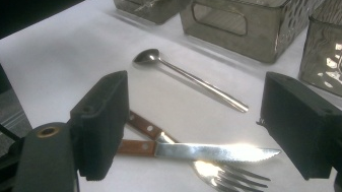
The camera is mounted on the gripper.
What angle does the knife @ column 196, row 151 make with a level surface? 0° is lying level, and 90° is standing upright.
6°

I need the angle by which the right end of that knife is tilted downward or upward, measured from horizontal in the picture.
3° down

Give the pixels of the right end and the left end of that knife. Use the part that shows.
column 279, row 155 and column 118, row 146

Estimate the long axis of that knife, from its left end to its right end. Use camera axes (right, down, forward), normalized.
[0.99, 0.02, -0.16]

